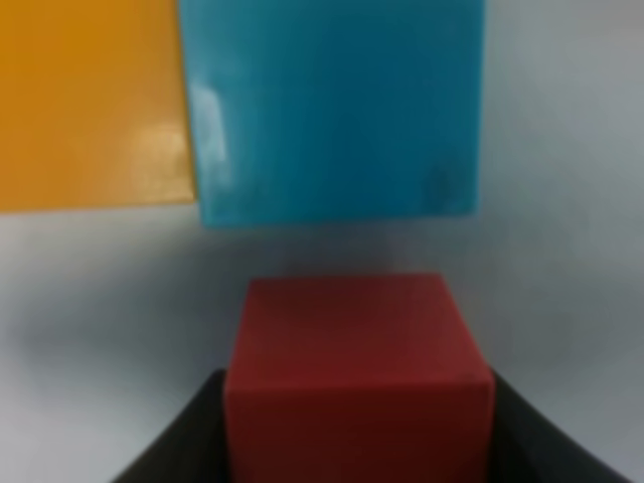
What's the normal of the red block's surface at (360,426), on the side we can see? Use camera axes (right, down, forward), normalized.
[0.04, 0.33, -0.94]
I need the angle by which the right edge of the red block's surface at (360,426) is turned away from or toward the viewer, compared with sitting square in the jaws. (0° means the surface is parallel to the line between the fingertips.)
0 degrees
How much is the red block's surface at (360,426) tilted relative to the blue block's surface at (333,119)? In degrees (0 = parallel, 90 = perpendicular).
6 degrees
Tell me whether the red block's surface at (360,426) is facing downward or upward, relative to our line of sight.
Downward
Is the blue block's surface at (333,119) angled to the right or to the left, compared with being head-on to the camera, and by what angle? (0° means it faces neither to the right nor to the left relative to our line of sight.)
To the right by 4 degrees
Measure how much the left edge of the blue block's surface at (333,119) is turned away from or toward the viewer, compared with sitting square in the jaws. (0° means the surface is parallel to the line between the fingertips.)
Toward the viewer by 1 degree
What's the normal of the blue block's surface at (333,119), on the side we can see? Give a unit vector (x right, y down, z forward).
[0.04, 0.23, -0.97]
